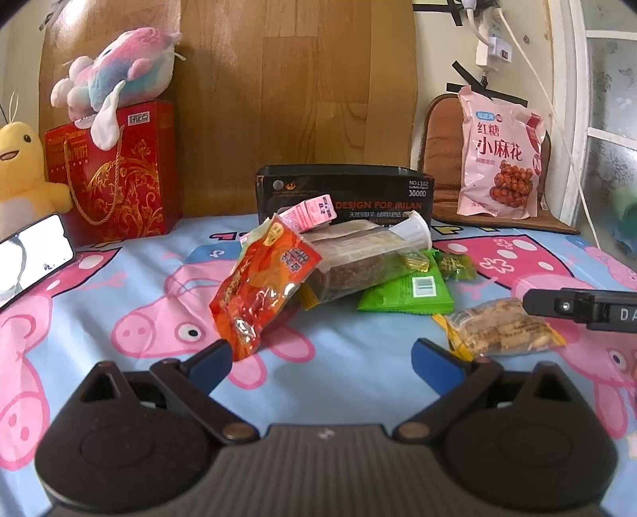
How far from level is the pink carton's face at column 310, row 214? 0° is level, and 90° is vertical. 61 degrees
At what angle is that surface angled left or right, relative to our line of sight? 9 degrees left
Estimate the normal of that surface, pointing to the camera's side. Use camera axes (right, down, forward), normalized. [-0.12, -0.05, -0.99]
